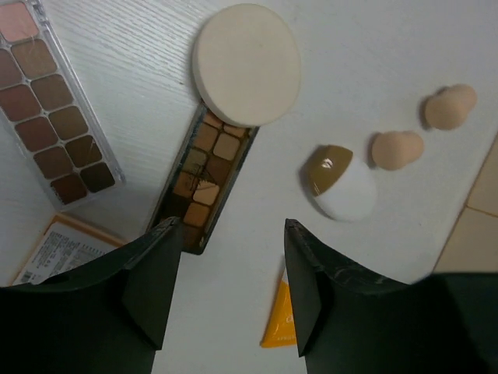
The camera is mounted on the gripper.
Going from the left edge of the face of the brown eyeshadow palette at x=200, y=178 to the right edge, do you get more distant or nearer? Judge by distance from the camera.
more distant

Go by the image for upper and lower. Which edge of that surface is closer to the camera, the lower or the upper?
upper

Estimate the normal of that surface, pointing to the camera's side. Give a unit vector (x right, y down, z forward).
x=0.40, y=0.28, z=-0.87

